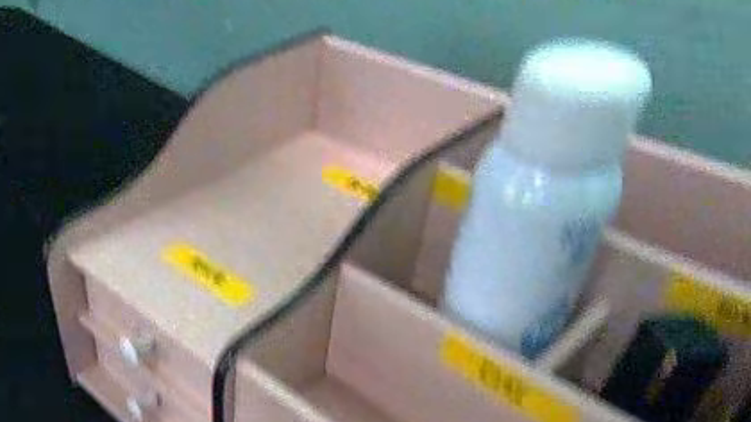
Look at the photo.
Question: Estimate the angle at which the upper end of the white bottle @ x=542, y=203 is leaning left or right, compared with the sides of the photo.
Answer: 19 deg right

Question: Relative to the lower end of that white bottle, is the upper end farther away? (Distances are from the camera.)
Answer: No

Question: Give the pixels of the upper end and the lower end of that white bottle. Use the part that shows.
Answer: x=596, y=42 and x=493, y=346

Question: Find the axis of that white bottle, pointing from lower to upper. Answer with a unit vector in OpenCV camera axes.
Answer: [0.14, -0.88, -0.46]

